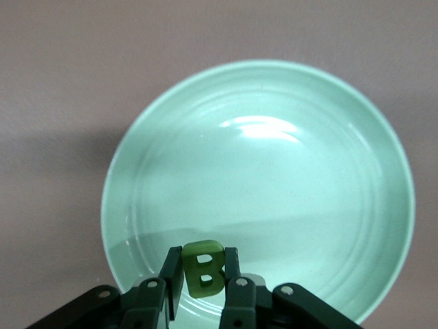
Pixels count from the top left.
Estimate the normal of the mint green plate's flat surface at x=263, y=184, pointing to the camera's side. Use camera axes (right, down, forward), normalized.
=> x=0.02, y=0.15, z=-0.99
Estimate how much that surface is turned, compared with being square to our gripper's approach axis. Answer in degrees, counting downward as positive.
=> 2
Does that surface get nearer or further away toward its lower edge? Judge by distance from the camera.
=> further away
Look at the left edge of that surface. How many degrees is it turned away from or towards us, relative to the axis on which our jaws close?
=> towards by 1°
